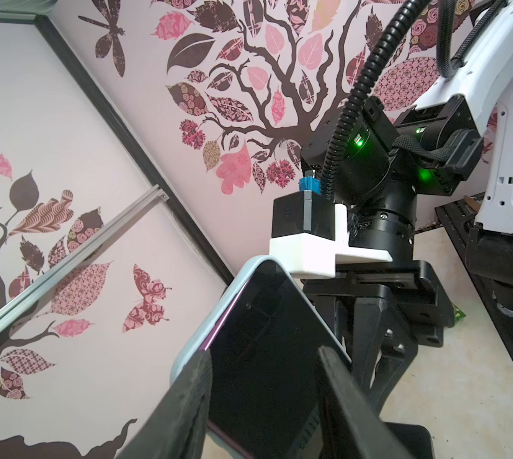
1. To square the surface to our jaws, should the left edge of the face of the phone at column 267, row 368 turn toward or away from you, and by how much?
turn it 38° away from me
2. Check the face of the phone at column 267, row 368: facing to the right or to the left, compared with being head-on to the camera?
to the right
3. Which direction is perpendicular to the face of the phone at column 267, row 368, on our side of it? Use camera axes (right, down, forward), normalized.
[0.62, -0.13, -0.78]
